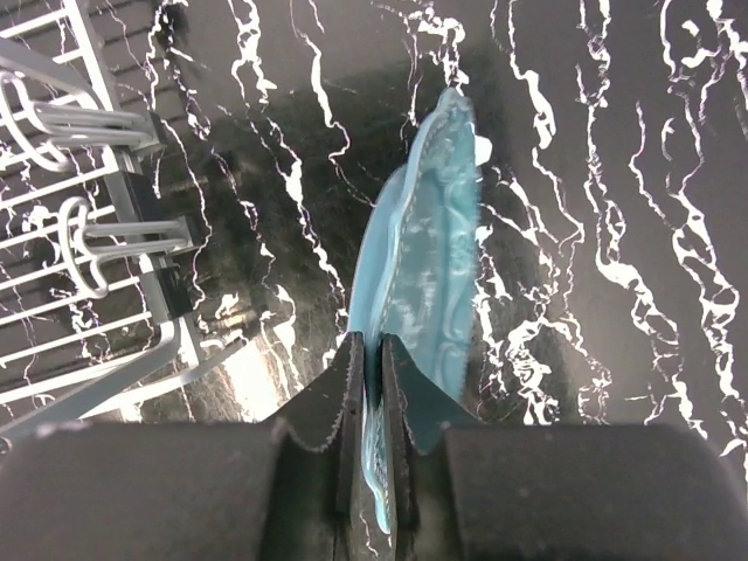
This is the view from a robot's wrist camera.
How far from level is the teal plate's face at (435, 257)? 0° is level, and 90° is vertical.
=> 35°
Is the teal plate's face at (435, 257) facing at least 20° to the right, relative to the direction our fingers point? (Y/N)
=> Y
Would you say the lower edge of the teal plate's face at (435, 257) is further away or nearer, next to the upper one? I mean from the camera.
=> further away
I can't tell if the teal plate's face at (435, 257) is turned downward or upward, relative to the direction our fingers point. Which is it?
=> up
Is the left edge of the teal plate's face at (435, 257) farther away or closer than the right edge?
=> closer
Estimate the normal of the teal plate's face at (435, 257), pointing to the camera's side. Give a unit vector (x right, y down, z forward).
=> [0.49, 0.33, -0.81]
